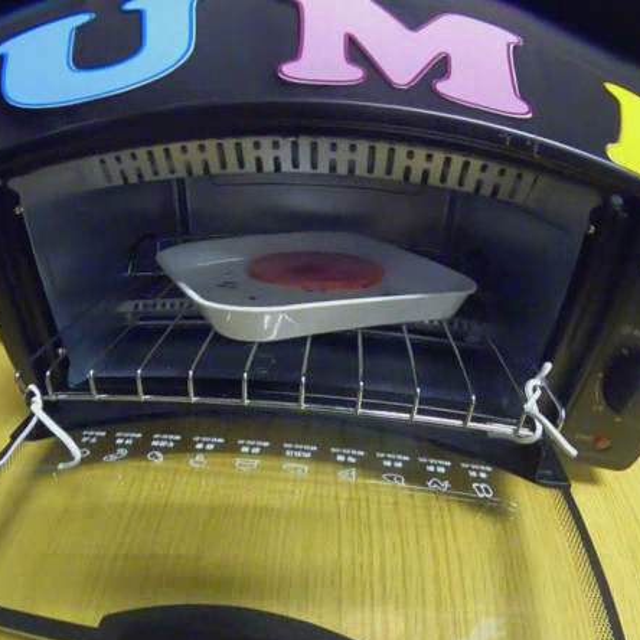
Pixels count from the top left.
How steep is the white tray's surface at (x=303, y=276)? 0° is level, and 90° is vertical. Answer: 2 degrees
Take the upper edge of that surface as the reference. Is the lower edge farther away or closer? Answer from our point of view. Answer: closer
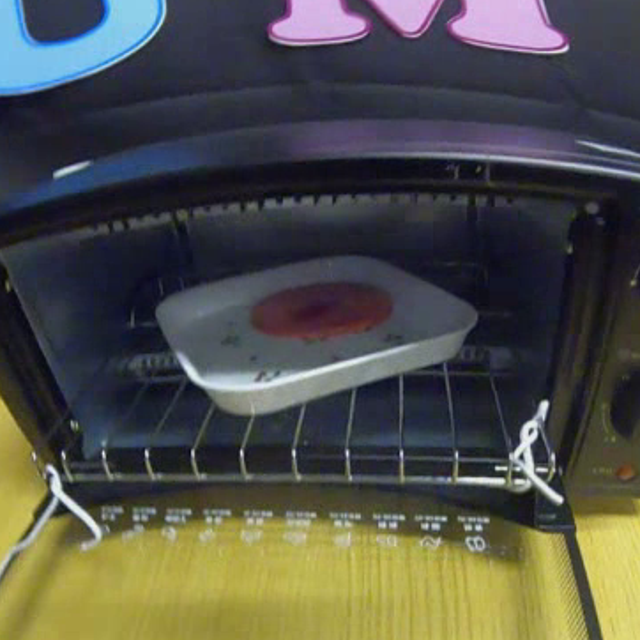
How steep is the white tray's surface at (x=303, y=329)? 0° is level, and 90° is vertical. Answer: 4 degrees
